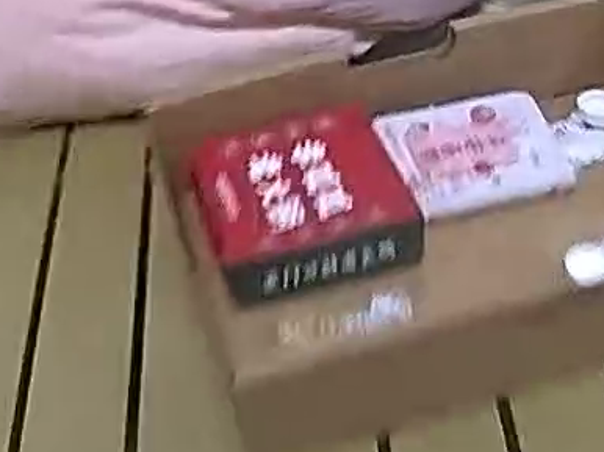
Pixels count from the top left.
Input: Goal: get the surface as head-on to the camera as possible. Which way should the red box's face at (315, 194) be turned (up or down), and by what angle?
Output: Turn it down by 49°
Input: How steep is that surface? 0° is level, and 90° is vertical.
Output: 1°
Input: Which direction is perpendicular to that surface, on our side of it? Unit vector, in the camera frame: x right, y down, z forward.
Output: x=-0.07, y=-0.73, z=-0.68
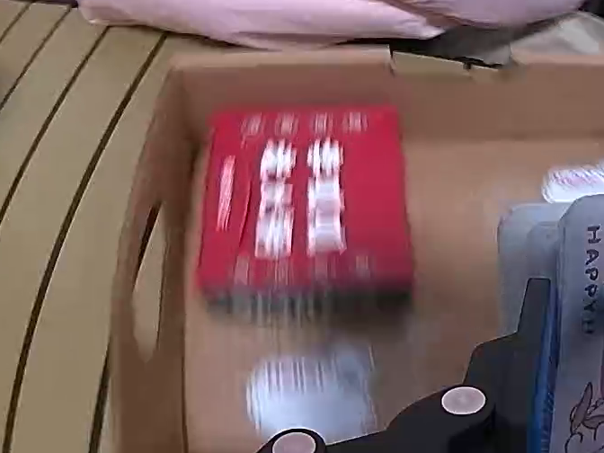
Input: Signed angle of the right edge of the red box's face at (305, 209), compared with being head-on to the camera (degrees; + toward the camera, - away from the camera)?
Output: 6
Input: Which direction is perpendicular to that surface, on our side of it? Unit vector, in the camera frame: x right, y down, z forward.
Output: x=-0.10, y=-0.49, z=-0.87
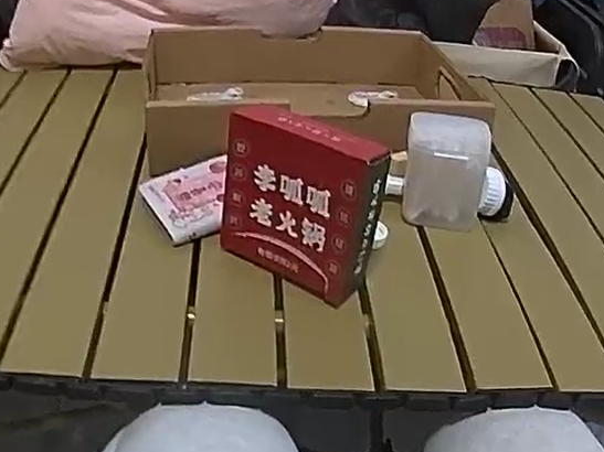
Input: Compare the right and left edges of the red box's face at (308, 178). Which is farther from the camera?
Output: The left edge
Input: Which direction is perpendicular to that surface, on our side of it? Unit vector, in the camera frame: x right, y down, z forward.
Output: x=-0.55, y=0.32, z=-0.77
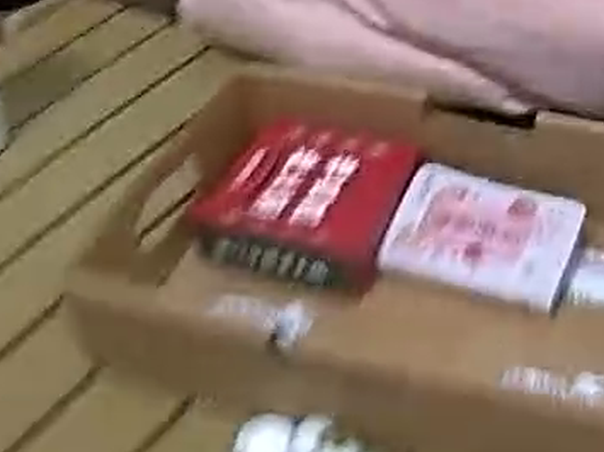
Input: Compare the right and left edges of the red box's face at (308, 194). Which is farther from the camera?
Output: The left edge
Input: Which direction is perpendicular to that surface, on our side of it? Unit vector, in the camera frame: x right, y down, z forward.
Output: x=-0.11, y=-0.74, z=-0.66
